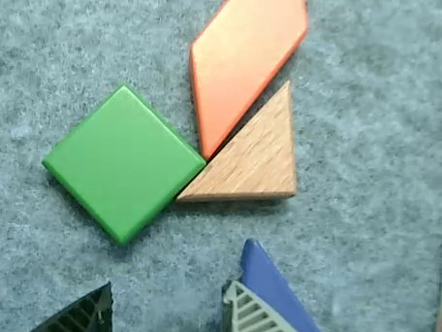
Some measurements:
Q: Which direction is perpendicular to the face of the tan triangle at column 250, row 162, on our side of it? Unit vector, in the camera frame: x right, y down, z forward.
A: [0.17, -0.25, -0.95]
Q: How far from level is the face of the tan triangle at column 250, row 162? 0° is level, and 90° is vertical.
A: 1°.
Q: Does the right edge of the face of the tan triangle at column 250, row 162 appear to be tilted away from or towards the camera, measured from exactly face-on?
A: Away from the camera.
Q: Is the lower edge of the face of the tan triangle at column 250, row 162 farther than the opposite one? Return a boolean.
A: False
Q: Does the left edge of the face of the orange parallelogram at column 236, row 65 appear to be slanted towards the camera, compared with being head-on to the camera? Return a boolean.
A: True
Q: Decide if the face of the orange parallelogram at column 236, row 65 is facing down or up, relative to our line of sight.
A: Up.
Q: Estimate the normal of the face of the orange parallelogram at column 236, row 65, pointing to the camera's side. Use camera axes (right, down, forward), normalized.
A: [0.13, -0.21, -0.97]
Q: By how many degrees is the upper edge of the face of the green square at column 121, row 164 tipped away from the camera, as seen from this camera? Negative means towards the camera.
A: 15
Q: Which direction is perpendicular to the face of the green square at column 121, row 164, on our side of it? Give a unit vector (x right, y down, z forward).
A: [0.16, -0.25, -0.96]
